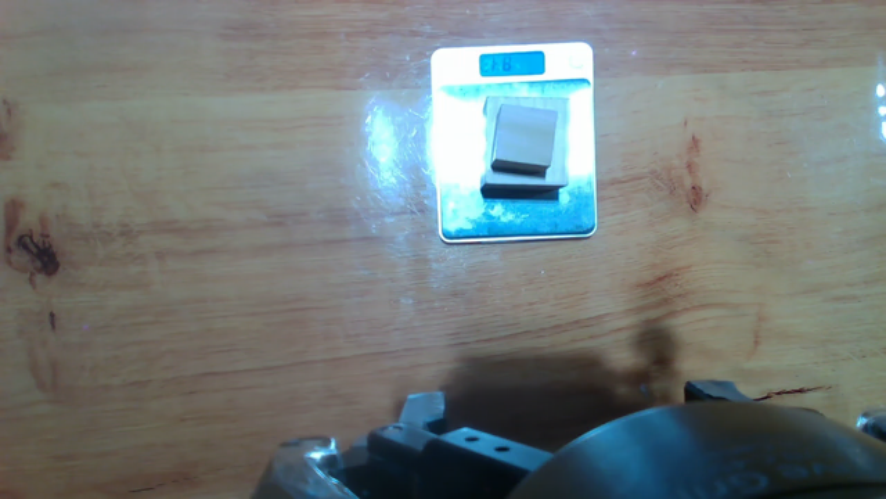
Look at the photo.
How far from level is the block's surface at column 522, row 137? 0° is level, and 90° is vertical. 2 deg
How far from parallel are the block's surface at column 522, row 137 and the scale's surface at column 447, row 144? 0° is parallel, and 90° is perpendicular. 2 deg
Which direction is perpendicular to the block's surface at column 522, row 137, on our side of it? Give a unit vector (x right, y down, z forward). x=-0.03, y=0.05, z=-1.00
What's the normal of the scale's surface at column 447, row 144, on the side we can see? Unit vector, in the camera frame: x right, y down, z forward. x=-0.04, y=0.01, z=-1.00
